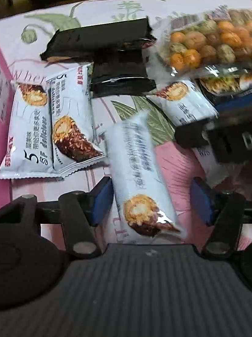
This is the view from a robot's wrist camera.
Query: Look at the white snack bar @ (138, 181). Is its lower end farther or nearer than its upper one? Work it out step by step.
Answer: Ends: lower (155, 245); upper (122, 116)
Axis, upper to lower (right, down, forward): x=0.19, y=0.87, z=-0.45
Result: Nearer.
